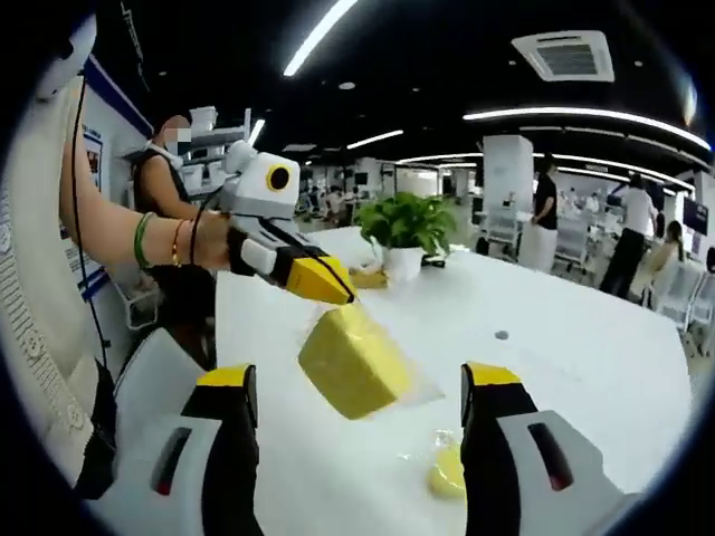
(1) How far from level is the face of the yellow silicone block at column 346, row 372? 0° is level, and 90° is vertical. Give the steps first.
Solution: Normal (right, down, forward): [-0.55, 0.01, -0.83]
Up: [-0.06, -0.94, -0.33]
Result: 73°
